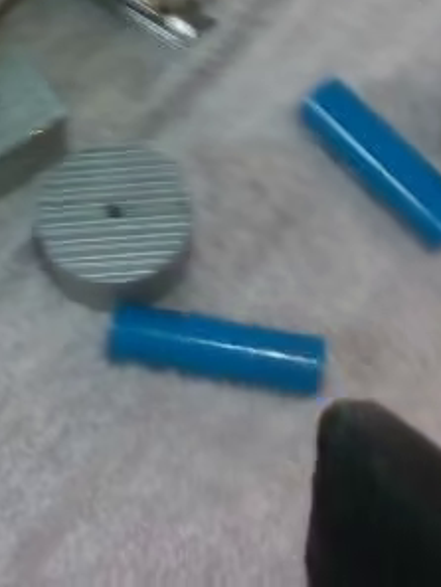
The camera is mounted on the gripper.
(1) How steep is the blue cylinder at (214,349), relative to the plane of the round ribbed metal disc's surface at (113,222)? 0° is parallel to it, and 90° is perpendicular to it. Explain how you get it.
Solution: Ends: right (324,373); left (110,327)
Axis, left to right (right, down, forward): (0.98, 0.18, -0.01)
Other normal: (0.00, -0.33, -0.95)
Result: 2 degrees
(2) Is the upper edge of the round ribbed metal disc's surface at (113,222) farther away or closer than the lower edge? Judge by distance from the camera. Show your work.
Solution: Normal (right, down, forward): (0.00, -0.33, -0.95)
Result: Farther away
